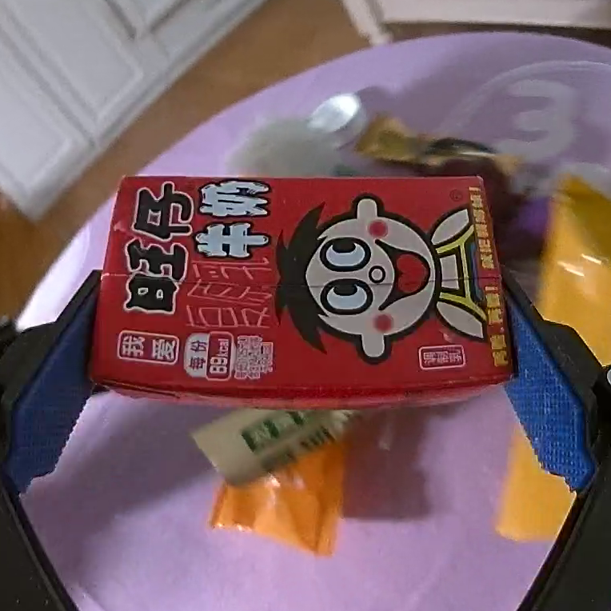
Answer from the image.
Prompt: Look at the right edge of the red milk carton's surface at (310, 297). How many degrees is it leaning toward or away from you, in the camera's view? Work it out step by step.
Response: Normal (right, down, forward): (0.01, -0.25, -0.97)
Result: Away by 1 degree

